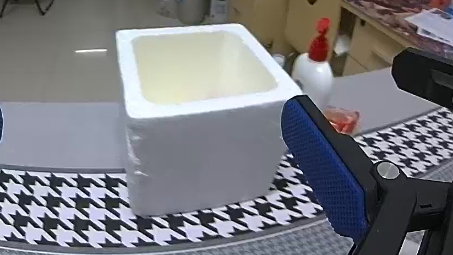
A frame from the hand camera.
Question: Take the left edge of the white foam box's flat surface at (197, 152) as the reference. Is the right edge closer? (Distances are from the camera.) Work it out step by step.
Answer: Normal (right, down, forward): (0.33, 0.65, -0.68)
Result: nope

